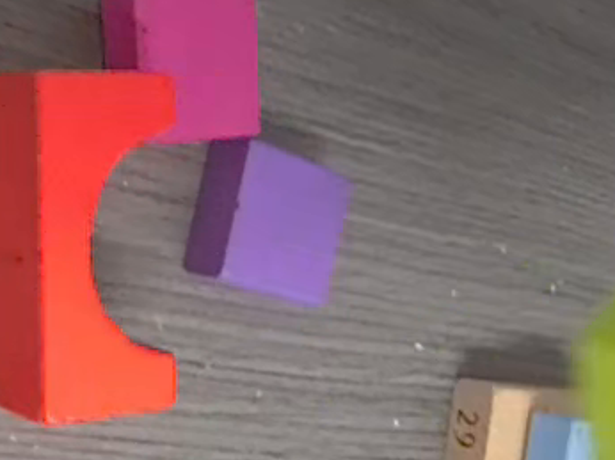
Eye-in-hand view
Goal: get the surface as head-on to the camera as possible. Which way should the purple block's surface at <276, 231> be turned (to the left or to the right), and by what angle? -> Turn it 38° left
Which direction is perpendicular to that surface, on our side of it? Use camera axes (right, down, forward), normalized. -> (0.63, 0.05, -0.78)
